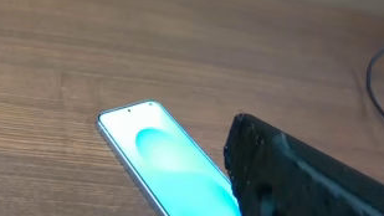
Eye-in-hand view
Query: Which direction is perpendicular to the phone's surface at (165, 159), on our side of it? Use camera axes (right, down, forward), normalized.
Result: x=0.40, y=-0.68, z=-0.62
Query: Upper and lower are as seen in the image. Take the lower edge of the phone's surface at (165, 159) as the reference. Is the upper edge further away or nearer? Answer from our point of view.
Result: further away
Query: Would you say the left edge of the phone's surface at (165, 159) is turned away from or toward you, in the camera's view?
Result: toward me
